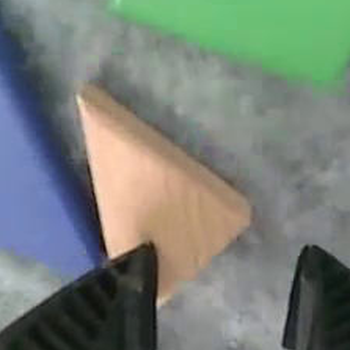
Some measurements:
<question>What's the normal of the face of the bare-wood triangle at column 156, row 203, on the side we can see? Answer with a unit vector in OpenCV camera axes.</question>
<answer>[-0.07, 0.47, -0.88]</answer>
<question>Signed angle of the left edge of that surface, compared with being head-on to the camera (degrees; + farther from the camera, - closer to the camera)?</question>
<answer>6</answer>
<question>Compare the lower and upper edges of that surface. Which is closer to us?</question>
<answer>Upper.</answer>
